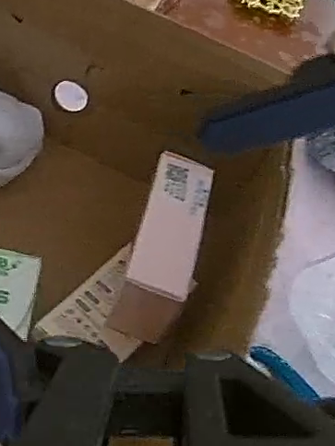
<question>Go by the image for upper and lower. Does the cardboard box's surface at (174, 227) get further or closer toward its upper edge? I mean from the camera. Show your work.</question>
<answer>Normal (right, down, forward): (0.30, -0.58, -0.76)
Result: further</answer>
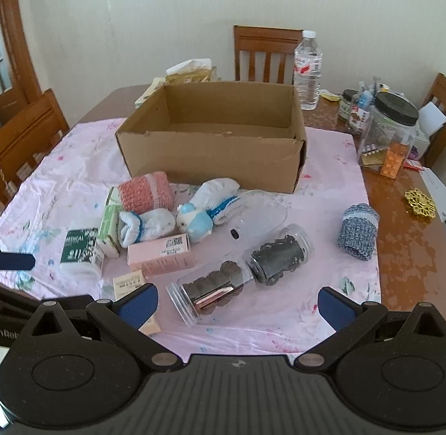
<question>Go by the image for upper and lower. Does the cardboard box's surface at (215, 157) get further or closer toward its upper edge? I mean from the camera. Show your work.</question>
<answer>Normal (right, down, forward): (-0.18, 0.79, -0.59)
Result: closer</answer>
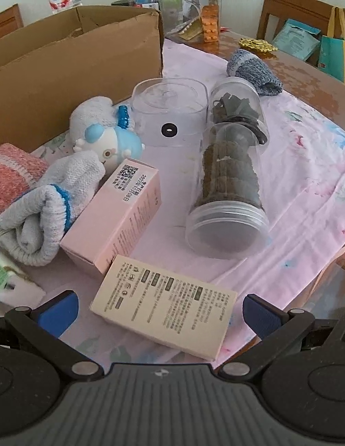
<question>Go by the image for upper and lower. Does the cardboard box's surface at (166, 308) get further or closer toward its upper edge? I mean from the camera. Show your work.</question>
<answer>Normal (right, down, forward): (-0.05, -0.54, -0.84)
Result: further</answer>
